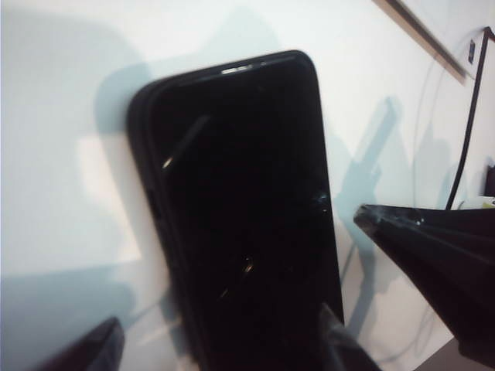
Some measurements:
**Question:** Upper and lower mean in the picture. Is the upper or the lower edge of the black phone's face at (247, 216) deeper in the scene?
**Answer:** lower

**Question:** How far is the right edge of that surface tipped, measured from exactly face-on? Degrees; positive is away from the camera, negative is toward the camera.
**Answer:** 46

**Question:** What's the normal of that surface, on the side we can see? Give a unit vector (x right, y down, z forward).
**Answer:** [0.71, 0.13, -0.69]

